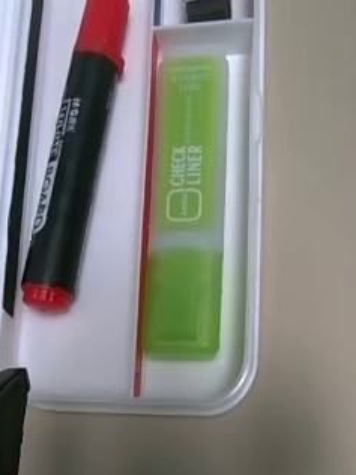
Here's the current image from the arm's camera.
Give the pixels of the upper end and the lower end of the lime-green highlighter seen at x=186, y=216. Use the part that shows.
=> x=189, y=56 and x=184, y=360
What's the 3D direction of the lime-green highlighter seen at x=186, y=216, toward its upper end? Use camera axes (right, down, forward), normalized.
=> [0.02, -0.93, 0.36]
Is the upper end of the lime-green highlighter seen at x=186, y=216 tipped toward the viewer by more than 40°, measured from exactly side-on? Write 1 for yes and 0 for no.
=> 0
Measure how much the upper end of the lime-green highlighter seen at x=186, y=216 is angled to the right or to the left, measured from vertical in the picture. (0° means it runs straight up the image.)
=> 1° right.
